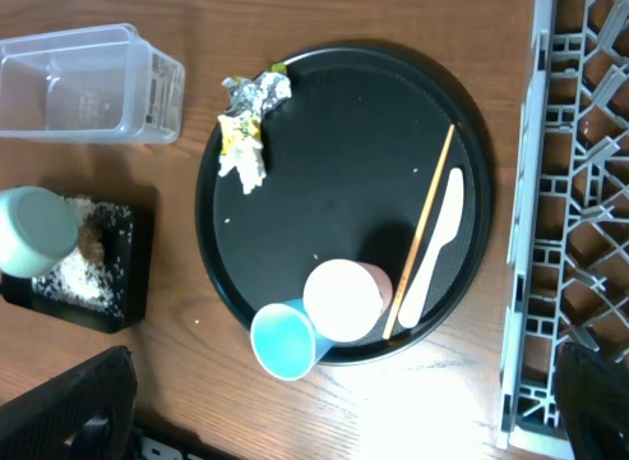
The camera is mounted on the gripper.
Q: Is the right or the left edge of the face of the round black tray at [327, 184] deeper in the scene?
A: Left
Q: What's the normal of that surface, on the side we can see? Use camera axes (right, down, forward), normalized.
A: (-0.43, -0.01, -0.90)
